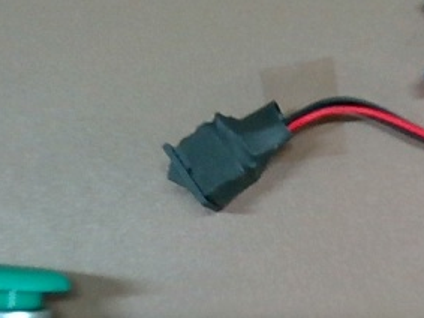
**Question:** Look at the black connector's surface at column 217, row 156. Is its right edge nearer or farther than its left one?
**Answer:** nearer

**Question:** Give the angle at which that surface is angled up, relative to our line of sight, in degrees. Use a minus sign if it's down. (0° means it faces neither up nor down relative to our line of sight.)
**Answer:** 11

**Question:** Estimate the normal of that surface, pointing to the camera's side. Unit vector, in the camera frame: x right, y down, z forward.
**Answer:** (-0.34, -0.18, -0.92)

